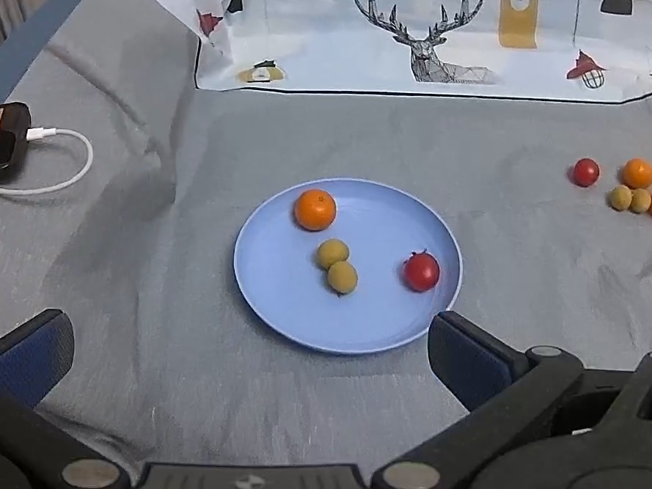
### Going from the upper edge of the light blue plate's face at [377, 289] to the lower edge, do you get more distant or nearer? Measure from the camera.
Nearer.

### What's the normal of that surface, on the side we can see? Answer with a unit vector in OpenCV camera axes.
(0.04, -0.64, -0.77)

